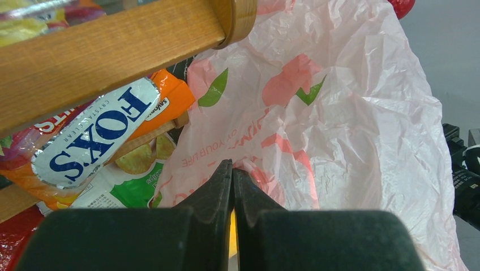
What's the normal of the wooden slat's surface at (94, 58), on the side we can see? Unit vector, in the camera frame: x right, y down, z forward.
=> (0.46, -0.02, -0.89)
